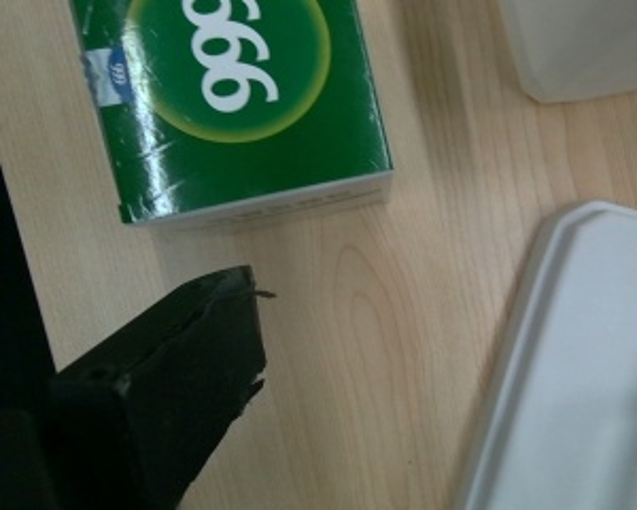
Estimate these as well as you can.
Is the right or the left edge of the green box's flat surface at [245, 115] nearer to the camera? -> The right edge
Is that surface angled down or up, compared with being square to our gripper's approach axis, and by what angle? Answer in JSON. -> {"direction": "up", "degrees": 17}
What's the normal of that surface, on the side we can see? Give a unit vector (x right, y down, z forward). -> [-0.13, 0.02, -0.99]
